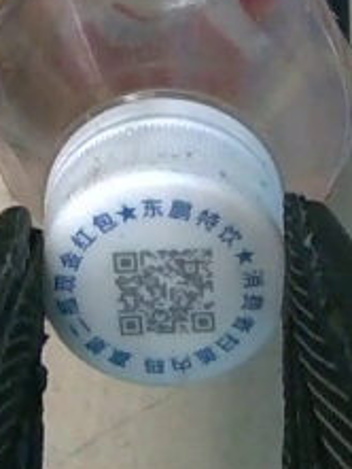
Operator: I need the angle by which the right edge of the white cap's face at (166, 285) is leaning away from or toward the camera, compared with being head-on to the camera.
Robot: Away by 2 degrees
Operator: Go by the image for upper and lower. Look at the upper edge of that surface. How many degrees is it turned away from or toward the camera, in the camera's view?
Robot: Toward by 37 degrees
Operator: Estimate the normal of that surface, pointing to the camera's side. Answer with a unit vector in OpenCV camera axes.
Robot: [0.03, 0.56, -0.83]
